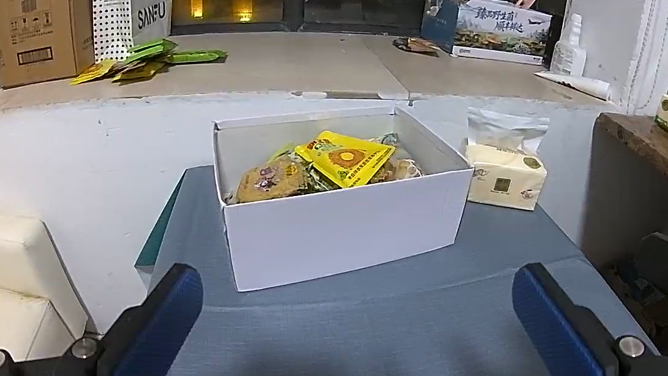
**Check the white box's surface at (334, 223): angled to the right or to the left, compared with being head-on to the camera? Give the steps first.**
Normal (right, down, forward): [0.33, 0.54, -0.78]
Result: to the right

